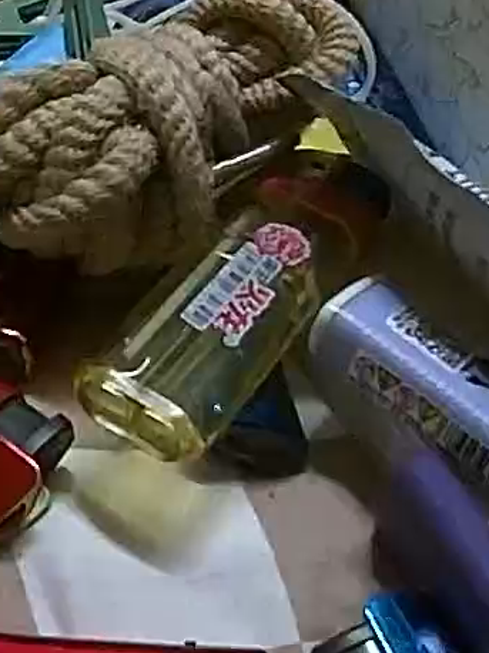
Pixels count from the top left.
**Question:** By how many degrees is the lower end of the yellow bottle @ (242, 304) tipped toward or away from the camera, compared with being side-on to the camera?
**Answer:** toward by 45 deg

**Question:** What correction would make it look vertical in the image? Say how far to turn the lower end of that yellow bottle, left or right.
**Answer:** turn it right by 40 deg

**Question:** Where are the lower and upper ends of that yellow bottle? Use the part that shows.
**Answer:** (123, 444) and (359, 162)

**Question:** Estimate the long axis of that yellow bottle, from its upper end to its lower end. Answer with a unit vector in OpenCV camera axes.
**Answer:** [-0.48, 0.57, -0.67]

